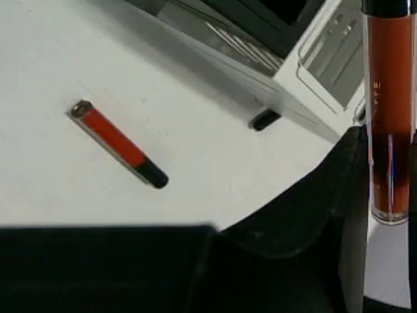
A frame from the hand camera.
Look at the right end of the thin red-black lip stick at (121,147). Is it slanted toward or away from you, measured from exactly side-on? Away from me.
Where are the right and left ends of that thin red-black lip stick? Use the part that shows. (165,185) and (73,106)
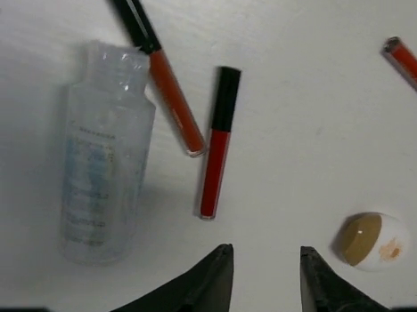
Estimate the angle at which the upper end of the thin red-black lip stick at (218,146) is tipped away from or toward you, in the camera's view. Toward me by 16 degrees.
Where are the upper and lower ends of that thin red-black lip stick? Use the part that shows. (231,67) and (207,220)
